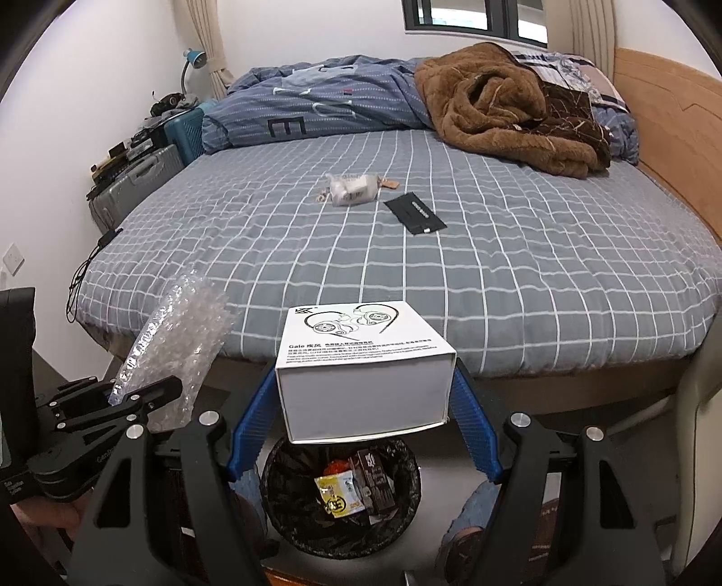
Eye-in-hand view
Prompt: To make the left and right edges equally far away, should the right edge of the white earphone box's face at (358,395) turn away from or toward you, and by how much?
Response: turn it toward me by 7°

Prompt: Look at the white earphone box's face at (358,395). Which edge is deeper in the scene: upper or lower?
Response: lower

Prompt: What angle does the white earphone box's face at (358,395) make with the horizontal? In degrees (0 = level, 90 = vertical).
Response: 57°

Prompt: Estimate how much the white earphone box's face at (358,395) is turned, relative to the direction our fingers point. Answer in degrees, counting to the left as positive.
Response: -8

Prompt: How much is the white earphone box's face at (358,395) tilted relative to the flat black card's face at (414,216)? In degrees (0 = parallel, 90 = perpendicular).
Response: 53°

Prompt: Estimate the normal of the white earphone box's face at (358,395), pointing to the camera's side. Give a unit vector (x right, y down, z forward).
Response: [0.11, 0.18, -0.98]

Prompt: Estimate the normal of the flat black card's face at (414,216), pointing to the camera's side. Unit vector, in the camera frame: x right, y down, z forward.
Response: [-0.13, -0.65, -0.75]

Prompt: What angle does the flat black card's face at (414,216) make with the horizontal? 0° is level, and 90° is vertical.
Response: 5°

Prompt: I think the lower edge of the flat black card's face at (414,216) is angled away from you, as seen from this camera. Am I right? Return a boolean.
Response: false

